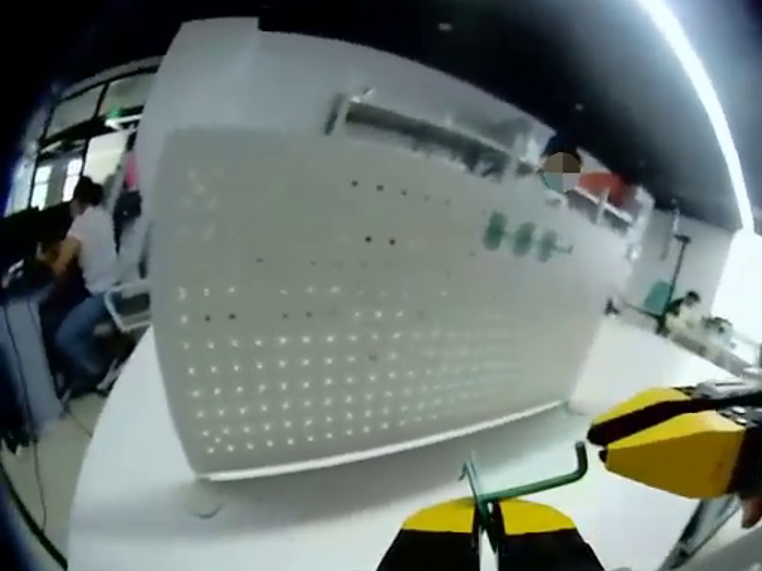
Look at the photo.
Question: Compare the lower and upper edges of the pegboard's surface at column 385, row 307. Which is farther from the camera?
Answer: the lower edge

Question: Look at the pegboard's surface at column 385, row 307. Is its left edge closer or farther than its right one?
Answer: closer

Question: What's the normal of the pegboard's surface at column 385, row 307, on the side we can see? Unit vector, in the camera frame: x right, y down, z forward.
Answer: (0.35, 0.28, -0.89)

